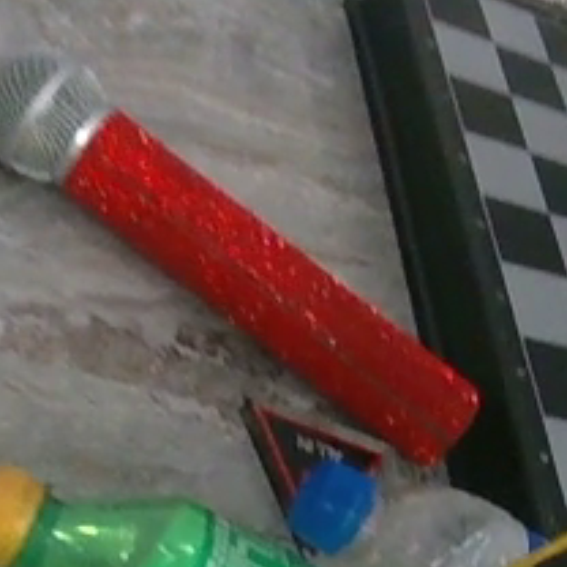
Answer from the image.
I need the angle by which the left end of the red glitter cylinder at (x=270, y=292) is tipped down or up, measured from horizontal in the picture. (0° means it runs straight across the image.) 37° up
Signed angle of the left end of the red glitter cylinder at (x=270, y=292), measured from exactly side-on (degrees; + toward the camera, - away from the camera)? 6
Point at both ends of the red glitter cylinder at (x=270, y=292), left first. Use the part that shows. (x=83, y=150) and (x=460, y=437)
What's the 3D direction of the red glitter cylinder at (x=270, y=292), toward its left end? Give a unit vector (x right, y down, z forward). (-0.79, -0.61, -0.11)
